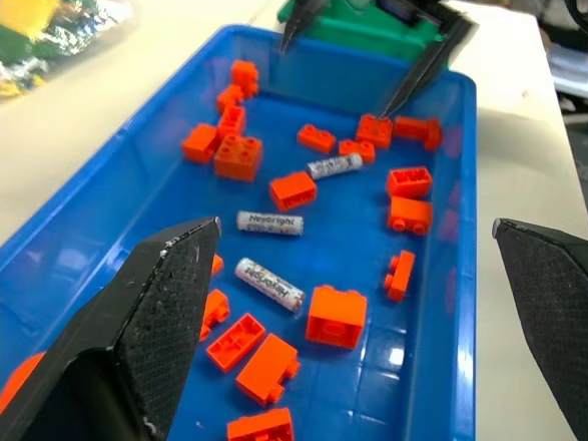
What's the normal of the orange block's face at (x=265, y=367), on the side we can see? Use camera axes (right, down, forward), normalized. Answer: [0.05, -0.61, -0.79]
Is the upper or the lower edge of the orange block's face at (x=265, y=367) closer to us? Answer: lower
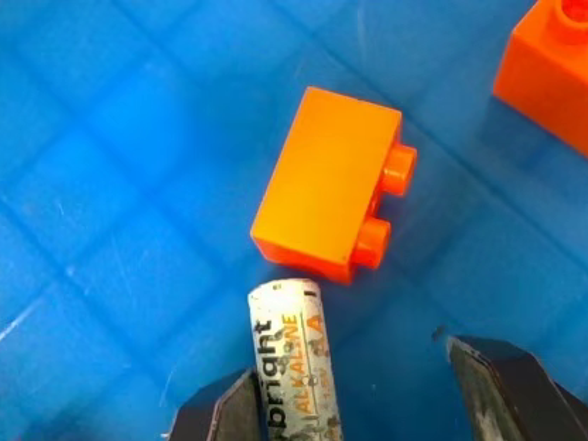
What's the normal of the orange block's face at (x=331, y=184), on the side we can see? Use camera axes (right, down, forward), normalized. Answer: [-0.16, -0.40, -0.90]
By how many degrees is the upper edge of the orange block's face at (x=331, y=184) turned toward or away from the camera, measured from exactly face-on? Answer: away by 27°
